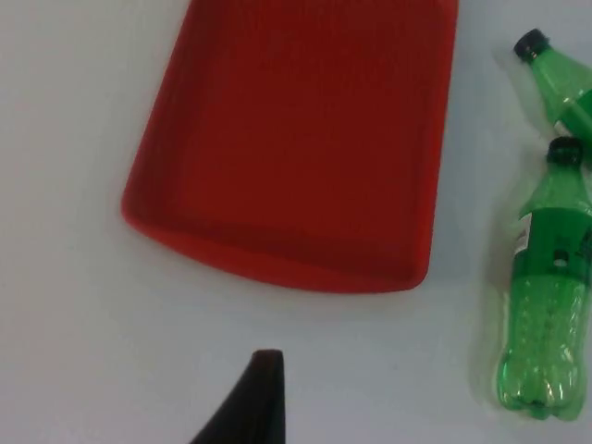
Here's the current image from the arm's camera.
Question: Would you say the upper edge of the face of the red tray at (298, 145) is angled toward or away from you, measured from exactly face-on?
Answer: Away

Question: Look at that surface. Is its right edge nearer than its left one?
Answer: No

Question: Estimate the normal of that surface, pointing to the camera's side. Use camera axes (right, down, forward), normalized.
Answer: (0.15, -0.39, -0.91)

